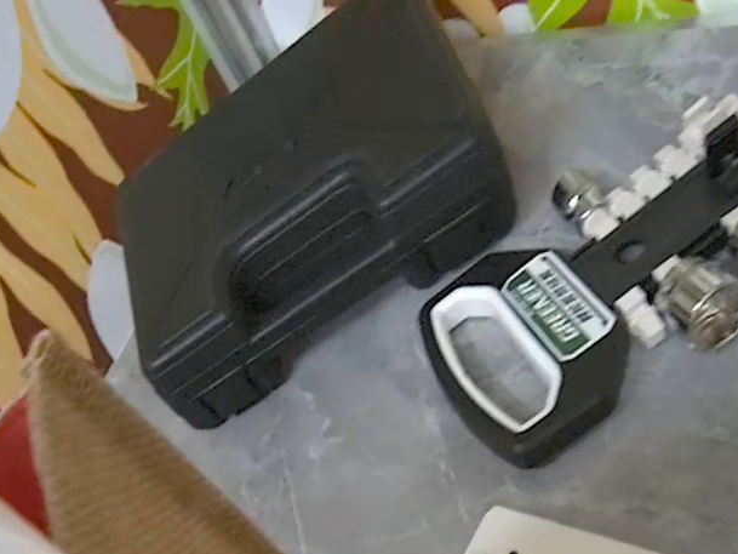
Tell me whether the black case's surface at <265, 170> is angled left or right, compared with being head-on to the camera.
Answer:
left
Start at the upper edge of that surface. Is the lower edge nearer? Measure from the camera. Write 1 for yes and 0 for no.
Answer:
1
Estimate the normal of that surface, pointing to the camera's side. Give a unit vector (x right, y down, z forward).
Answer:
(-0.43, -0.67, -0.60)
